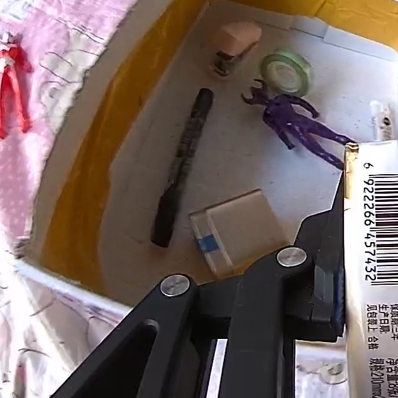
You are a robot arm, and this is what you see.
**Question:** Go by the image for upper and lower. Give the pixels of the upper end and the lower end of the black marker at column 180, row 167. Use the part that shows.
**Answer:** column 207, row 89 and column 158, row 246

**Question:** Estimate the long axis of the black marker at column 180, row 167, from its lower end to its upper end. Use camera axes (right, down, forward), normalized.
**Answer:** x=0.27, y=-0.91, z=0.32

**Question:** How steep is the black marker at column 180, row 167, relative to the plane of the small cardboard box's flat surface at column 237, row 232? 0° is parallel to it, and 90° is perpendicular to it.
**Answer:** 1°

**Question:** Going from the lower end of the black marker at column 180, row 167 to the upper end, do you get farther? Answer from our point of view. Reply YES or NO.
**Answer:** YES

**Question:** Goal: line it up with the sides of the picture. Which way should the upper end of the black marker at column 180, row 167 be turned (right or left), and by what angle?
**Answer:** turn it 17° left

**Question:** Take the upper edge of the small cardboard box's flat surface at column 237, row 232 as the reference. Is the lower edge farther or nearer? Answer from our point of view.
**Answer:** nearer

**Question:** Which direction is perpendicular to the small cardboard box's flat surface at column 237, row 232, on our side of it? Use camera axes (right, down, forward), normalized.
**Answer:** x=-0.02, y=-0.34, z=-0.94

